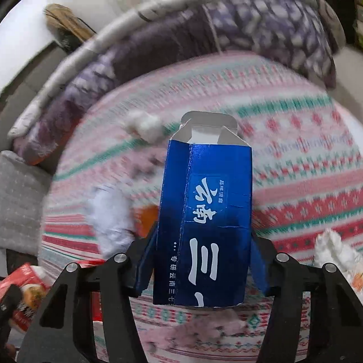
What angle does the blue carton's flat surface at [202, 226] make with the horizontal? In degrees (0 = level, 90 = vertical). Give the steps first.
Normal (right, down, forward): x=-0.10, y=-0.25, z=-0.96
Up: x=-0.44, y=-0.35, z=-0.83
Result: 22 degrees
